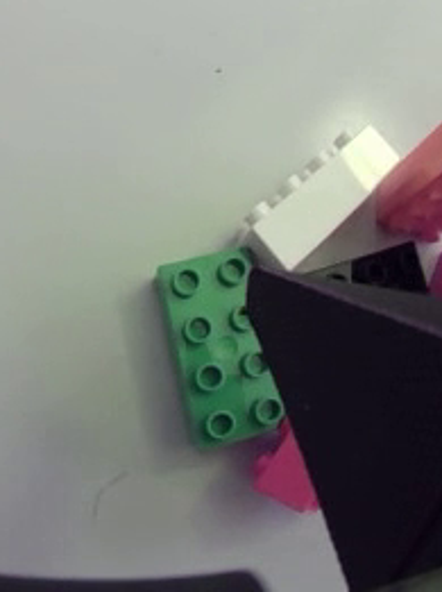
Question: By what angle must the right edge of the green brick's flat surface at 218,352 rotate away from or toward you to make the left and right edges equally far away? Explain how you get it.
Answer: Normal (right, down, forward): [0.21, -0.21, -0.96]
Result: Turn it toward me by 12°

